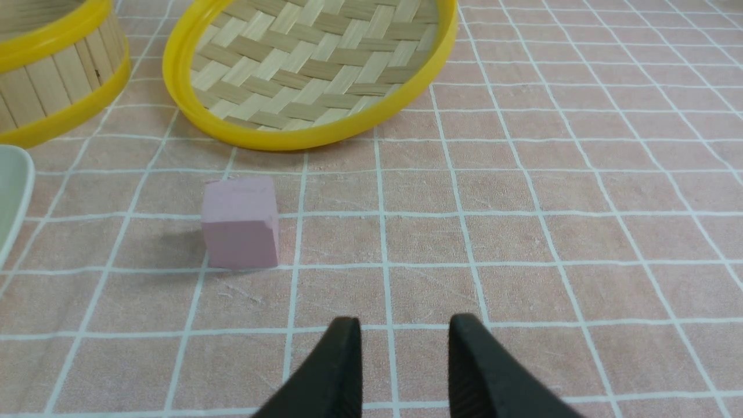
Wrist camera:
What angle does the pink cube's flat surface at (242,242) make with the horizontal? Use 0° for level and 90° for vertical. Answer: 90°
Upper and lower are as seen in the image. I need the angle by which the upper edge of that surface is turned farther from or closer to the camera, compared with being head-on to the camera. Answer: Closer by 47°
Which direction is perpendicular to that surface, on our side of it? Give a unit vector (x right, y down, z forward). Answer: [0.05, 0.68, -0.73]
